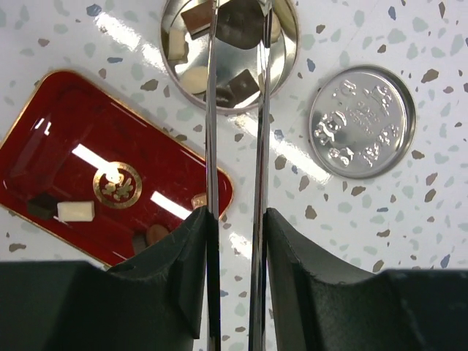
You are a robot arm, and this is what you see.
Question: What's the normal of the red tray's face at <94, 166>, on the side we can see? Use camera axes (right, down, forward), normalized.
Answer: (0.10, 0.14, -0.99)

